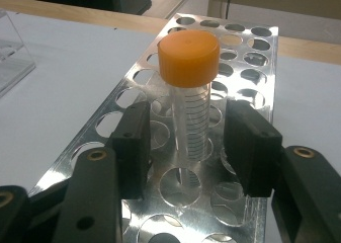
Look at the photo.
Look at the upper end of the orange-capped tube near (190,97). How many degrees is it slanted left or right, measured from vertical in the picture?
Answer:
1° left
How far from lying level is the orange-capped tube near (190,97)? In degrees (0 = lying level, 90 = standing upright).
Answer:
85°
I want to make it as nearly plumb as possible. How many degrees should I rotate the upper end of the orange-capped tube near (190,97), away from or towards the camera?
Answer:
Turn it 2° away from the camera
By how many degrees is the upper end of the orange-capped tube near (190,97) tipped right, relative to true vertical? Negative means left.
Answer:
-5
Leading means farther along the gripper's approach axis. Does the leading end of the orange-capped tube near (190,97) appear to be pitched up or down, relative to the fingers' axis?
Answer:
Down
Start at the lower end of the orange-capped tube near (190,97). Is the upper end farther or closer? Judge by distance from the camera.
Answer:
Closer
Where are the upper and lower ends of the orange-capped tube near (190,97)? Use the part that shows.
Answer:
(188,30) and (191,160)
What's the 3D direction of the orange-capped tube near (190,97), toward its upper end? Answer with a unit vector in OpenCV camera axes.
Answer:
x=-0.09, y=-0.64, z=-0.76
